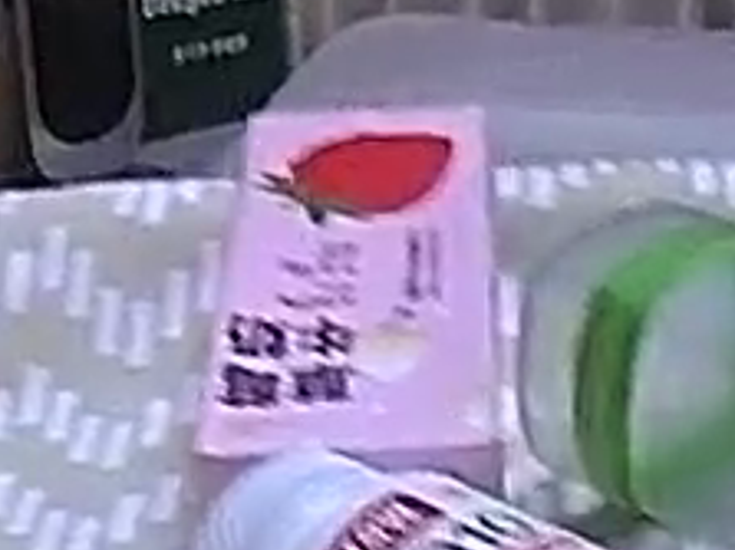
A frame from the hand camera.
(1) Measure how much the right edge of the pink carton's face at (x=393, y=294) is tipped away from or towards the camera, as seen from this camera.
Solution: towards the camera by 4 deg
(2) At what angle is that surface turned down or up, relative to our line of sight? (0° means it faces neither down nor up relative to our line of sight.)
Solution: up by 59 deg
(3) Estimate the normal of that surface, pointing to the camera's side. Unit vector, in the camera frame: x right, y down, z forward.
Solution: [-0.04, -0.86, -0.51]
